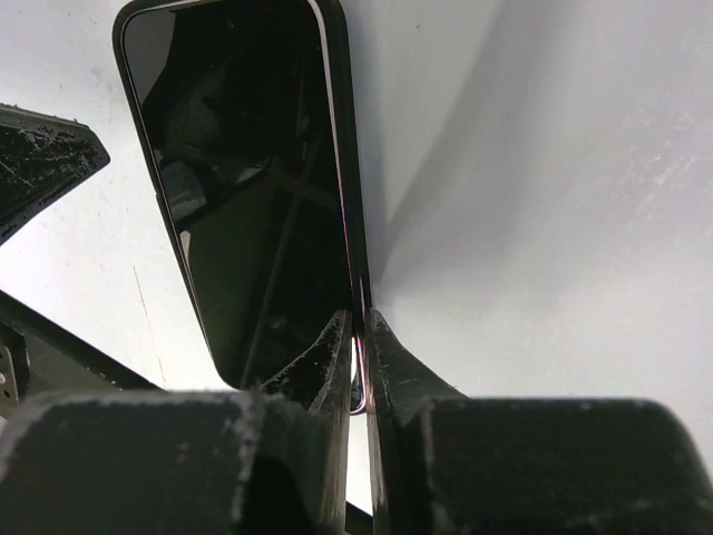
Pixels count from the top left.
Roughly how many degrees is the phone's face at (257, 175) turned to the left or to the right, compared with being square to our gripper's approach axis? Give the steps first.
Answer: Normal (right, down, forward): (-0.30, 0.43, -0.85)
Fingers: (0.00, -0.78, 0.62)
Result: Left by 19 degrees
